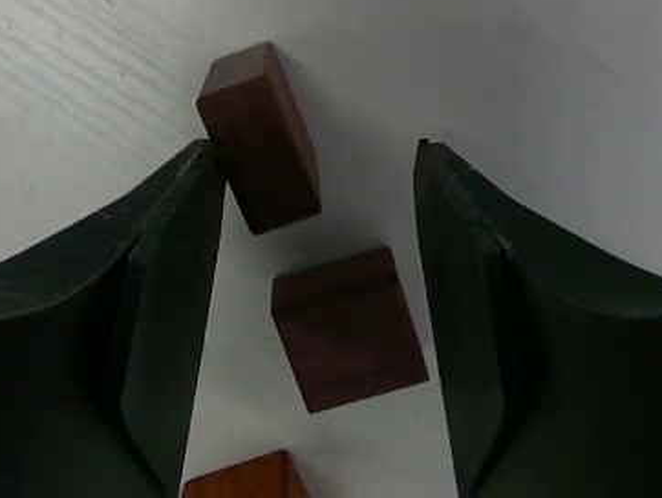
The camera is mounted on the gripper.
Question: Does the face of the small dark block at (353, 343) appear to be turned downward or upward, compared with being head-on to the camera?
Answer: down

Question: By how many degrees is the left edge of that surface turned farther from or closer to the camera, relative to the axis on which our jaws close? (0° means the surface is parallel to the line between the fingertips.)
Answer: 4 degrees closer

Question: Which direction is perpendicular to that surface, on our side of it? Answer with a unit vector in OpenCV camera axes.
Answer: [0.07, 0.50, -0.87]

